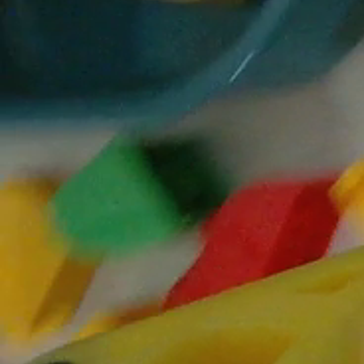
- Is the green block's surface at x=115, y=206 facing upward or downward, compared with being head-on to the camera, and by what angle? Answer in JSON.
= {"direction": "down", "degrees": 6}
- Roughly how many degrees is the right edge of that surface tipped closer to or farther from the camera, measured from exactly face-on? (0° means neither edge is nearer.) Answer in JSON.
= {"direction": "closer", "degrees": 42}
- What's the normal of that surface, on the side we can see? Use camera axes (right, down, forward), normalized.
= x=-0.62, y=0.07, z=-0.78
